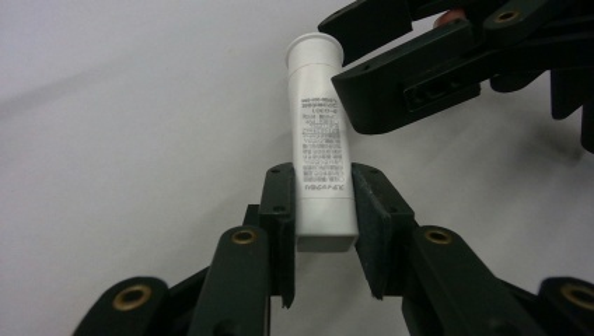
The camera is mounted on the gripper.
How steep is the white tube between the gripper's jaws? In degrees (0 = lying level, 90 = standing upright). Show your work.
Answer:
Ends: lower x=332, y=252; upper x=305, y=33
Axis, upper to lower (right, down, forward): [0.07, 0.86, -0.51]
Up: [0.05, -0.58, -0.81]
Result: 5 deg
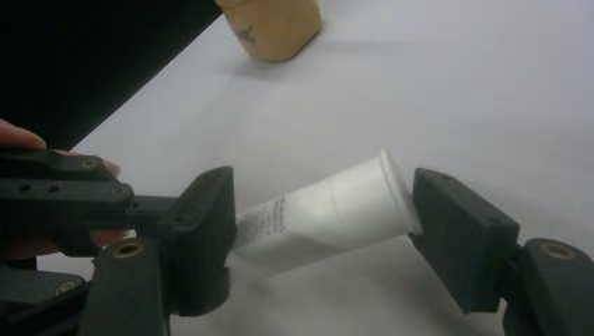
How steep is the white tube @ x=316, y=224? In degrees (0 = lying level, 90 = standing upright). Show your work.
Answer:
Ends: right x=407, y=189; left x=224, y=259
Axis, left to right (right, down, forward): [0.87, -0.39, -0.30]
Up: [-0.46, -0.59, -0.67]
Result: 2 deg
